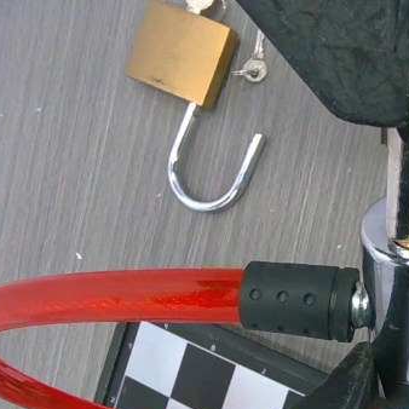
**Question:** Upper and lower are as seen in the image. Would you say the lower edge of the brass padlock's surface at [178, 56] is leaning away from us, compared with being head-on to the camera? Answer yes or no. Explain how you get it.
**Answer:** Normal (right, down, forward): x=-0.59, y=-0.14, z=-0.80
Result: No.

